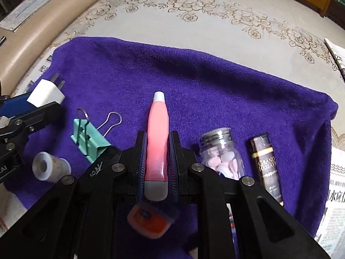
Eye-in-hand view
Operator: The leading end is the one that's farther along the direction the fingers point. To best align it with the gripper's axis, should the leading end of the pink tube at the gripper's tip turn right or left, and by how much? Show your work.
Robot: Ends: upper column 159, row 91; lower column 155, row 201
Axis, lower to upper (right, down, forward): [-0.02, -0.87, 0.49]
Fingers: [-0.09, -0.45, 0.89]
Result: Turn it left by 2 degrees.
